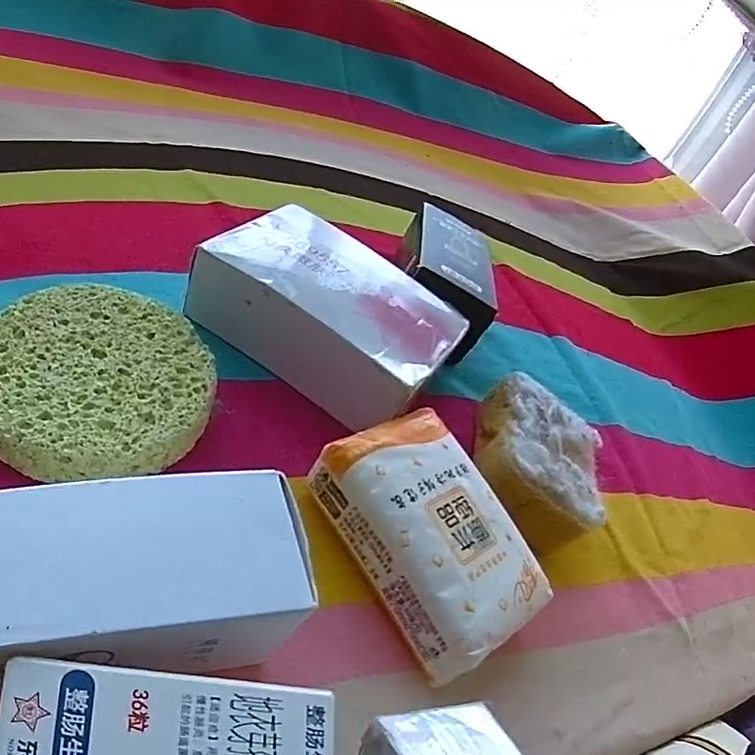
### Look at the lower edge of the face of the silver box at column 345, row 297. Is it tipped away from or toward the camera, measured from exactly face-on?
toward

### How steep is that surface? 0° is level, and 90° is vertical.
2°

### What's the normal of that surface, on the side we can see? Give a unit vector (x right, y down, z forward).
[0.45, -0.64, -0.62]

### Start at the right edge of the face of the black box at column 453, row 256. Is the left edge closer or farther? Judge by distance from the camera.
closer

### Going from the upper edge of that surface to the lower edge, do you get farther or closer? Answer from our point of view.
closer

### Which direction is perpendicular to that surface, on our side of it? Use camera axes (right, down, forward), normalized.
[0.45, -0.66, -0.60]

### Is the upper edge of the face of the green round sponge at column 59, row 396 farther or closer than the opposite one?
farther

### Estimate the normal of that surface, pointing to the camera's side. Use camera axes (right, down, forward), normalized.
[0.45, -0.66, -0.60]

